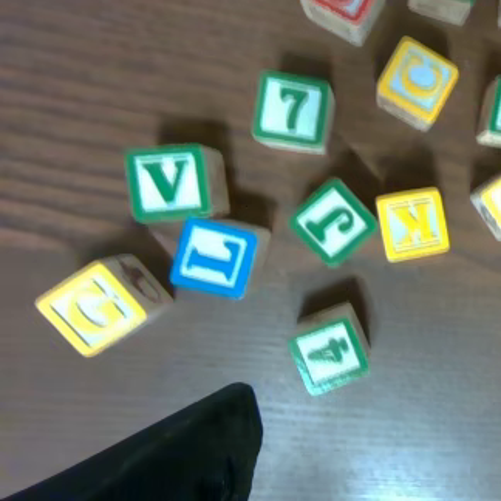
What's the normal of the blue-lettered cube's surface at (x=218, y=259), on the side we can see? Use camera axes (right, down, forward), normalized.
x=-0.22, y=0.09, z=-0.97
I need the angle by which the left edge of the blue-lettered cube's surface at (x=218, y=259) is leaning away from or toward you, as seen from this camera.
15° away.
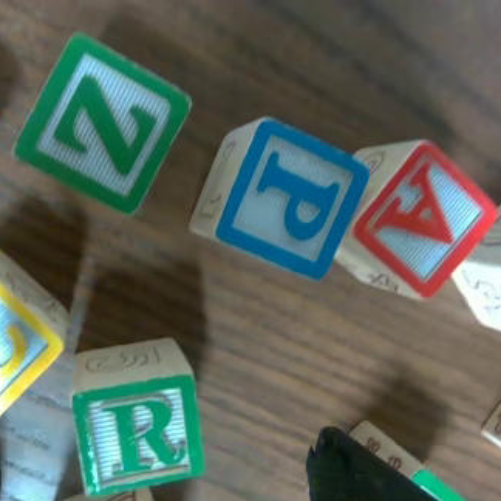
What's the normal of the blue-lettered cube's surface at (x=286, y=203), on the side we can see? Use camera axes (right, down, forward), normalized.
x=0.30, y=0.10, z=-0.95
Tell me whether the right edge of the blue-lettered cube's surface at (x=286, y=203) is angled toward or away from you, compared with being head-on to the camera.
Away.
